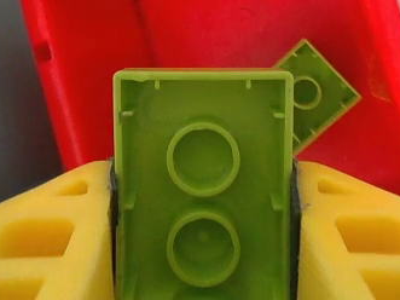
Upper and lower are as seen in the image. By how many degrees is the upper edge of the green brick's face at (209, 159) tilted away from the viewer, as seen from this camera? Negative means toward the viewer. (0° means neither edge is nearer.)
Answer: -14
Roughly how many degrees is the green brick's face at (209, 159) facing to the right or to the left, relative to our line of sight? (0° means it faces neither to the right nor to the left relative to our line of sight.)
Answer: 1° left.
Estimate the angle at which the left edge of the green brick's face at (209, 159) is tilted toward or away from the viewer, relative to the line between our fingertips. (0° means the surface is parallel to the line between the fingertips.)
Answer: 2° away.
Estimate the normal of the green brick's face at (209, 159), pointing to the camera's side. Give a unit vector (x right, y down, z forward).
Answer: (-0.04, 0.22, -0.97)
